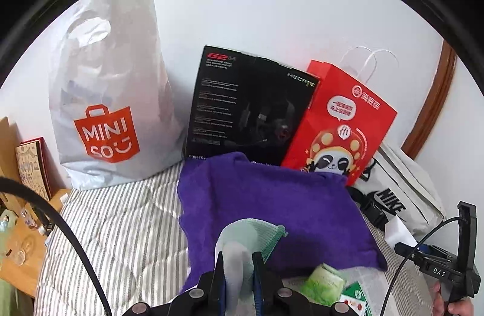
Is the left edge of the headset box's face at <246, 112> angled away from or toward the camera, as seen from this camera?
toward
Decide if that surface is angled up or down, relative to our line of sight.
down
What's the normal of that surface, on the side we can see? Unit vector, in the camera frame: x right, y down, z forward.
(0.14, 0.55, -0.82)
